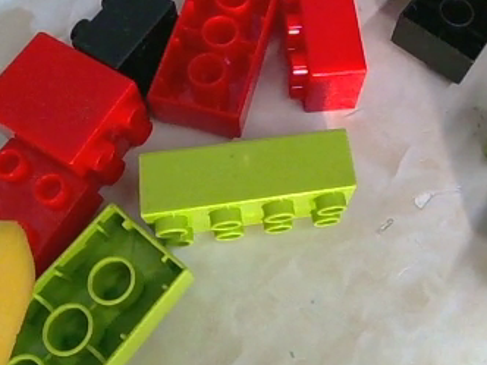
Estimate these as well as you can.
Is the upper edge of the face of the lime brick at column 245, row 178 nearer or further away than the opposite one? Further away.
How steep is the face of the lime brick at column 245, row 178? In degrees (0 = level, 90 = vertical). 1°.
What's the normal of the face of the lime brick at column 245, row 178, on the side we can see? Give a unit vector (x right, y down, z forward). [-0.03, -0.28, -0.96]
